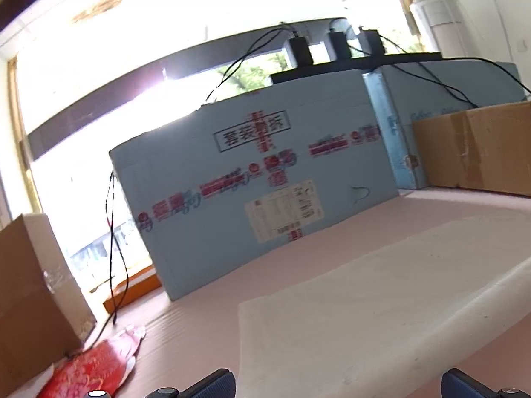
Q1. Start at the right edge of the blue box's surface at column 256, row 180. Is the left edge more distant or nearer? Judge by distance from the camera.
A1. nearer

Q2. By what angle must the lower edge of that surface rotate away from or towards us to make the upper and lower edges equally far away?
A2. turn it 5 degrees away from us

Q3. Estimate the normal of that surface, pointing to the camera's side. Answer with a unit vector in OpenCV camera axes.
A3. [0.22, -0.02, -0.98]

